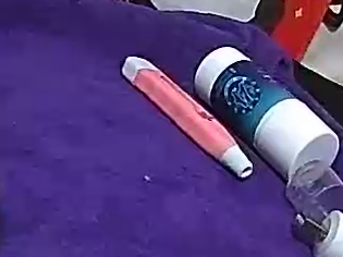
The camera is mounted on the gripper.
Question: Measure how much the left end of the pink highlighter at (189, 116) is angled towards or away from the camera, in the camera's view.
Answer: away from the camera by 35 deg

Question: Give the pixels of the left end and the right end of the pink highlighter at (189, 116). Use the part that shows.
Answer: (125, 60) and (250, 175)

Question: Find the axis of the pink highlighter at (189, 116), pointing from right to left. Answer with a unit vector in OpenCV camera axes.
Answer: [-0.59, -0.57, 0.57]

